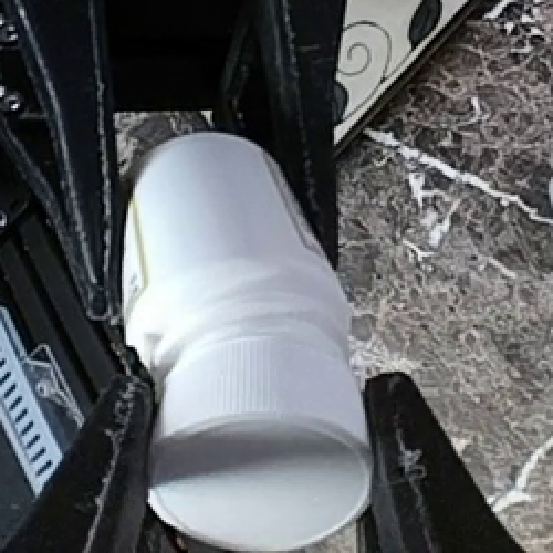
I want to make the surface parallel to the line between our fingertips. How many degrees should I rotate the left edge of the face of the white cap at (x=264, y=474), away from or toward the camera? 0°
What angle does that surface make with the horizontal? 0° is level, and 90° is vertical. 47°
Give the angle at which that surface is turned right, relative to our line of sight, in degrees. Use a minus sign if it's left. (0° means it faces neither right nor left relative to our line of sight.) 1
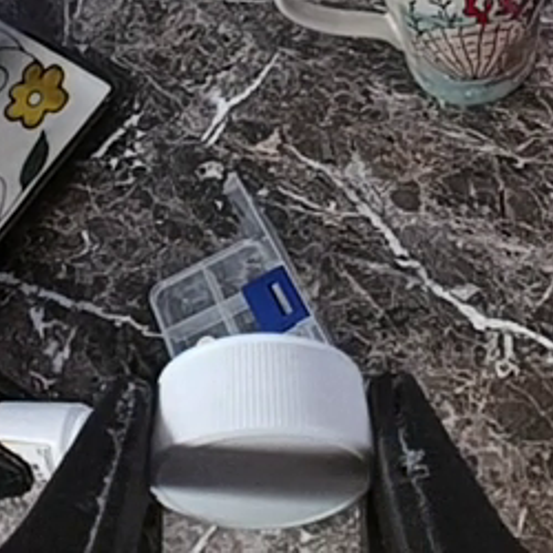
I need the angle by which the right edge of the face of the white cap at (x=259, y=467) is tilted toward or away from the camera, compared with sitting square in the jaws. 2° away
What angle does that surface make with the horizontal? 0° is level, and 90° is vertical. 67°
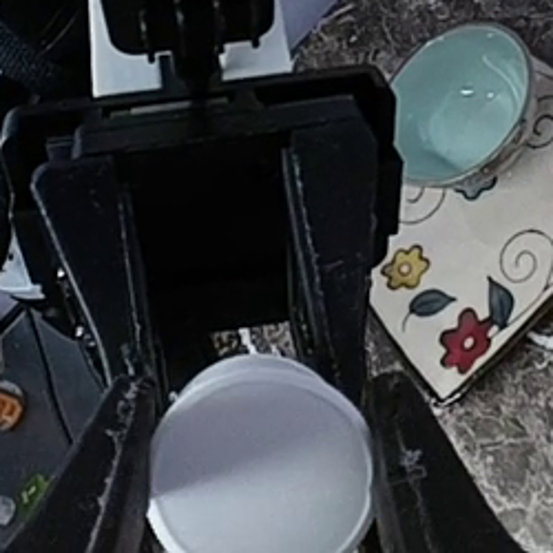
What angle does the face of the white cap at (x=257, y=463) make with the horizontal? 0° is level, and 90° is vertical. 53°
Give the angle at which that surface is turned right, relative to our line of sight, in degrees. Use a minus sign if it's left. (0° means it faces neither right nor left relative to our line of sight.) 2
